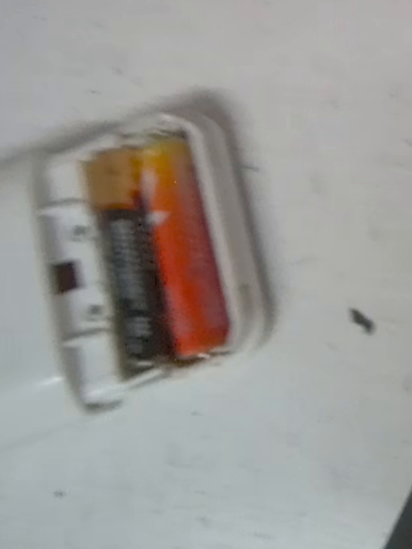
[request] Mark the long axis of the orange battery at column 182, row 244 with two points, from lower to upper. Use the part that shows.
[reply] column 206, row 353 and column 159, row 136
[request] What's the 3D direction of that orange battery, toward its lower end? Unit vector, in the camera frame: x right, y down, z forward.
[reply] (0.25, 0.96, -0.12)
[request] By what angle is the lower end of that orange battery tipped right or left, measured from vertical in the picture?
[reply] Right by 12 degrees
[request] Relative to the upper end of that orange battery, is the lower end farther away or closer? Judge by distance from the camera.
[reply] Closer
